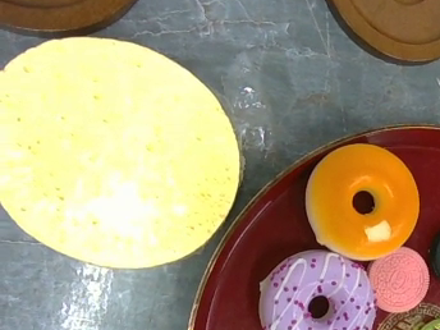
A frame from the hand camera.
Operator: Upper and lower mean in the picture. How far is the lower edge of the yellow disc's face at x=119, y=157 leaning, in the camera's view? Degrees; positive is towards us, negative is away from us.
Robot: 6
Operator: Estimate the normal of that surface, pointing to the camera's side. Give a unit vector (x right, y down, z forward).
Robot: x=0.08, y=-0.09, z=-0.99
